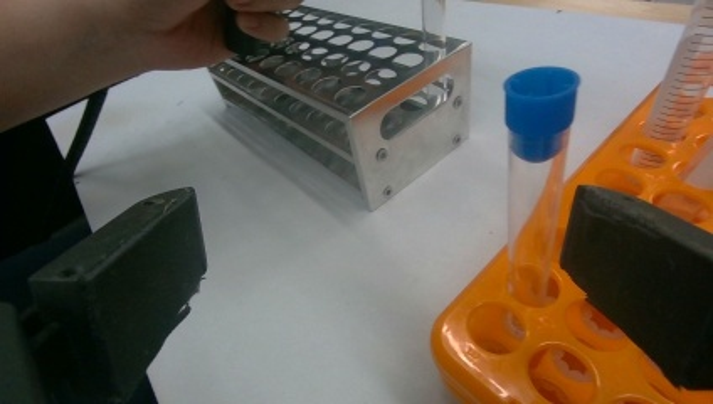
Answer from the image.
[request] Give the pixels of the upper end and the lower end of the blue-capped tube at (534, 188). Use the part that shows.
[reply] (541, 68) and (527, 304)
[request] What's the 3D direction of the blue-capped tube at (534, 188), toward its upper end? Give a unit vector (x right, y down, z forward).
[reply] [-0.28, -0.69, -0.66]
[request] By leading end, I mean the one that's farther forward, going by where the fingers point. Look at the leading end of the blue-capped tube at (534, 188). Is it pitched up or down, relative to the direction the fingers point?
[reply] Down.
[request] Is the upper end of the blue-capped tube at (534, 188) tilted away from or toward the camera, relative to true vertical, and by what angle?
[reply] 1 degree toward the camera.
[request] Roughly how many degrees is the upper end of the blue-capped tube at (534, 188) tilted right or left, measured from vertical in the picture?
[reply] 3 degrees right.
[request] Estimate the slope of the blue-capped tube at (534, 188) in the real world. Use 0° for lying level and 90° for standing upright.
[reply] 84 degrees.
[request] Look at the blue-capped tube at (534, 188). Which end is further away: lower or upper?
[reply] The lower end.
